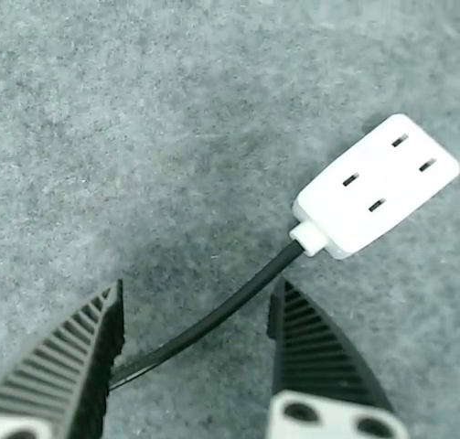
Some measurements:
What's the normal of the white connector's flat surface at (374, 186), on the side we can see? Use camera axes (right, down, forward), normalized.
[-0.06, -0.24, -0.97]
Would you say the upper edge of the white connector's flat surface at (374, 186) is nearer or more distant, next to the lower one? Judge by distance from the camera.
more distant
